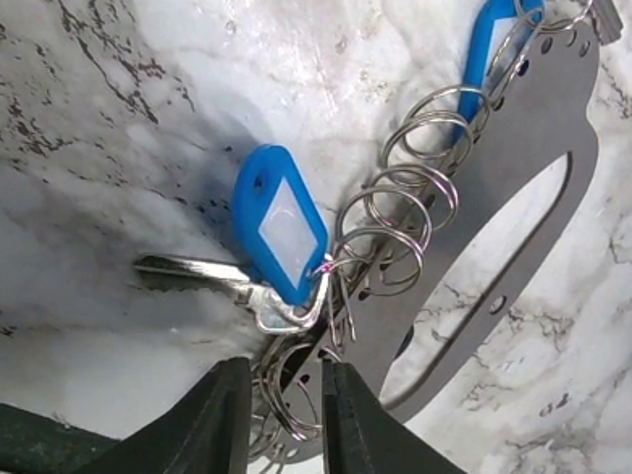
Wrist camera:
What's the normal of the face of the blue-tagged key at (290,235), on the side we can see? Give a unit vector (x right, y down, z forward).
x=0.82, y=0.26, z=-0.51
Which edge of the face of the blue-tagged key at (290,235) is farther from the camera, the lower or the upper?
Lower
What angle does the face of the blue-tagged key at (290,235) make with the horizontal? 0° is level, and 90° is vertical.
25 deg
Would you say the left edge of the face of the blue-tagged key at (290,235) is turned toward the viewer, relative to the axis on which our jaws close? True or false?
True
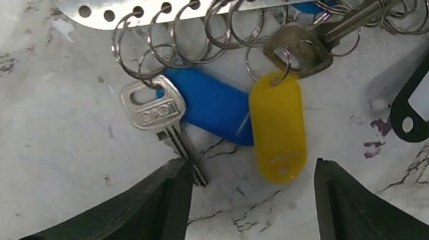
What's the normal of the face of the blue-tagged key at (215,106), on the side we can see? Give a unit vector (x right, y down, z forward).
x=-0.08, y=0.33, z=-0.94
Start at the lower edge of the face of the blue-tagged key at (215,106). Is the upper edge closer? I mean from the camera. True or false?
True
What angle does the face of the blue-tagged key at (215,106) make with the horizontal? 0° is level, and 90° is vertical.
2 deg
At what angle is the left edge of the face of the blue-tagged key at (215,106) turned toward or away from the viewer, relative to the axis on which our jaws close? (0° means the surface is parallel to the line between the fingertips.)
Toward by 3 deg
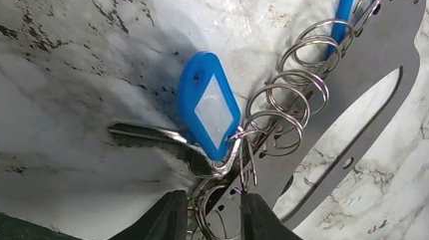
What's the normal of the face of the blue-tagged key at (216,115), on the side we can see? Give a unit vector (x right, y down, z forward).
x=0.82, y=0.34, z=-0.47
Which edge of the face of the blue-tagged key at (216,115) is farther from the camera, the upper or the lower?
Lower
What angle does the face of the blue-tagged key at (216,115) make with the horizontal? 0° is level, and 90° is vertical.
27 deg
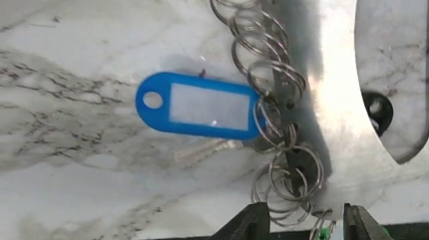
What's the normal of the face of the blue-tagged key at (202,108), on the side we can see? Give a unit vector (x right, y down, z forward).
x=0.24, y=-0.10, z=-0.96
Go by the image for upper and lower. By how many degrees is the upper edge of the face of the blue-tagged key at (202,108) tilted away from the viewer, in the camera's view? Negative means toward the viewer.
7
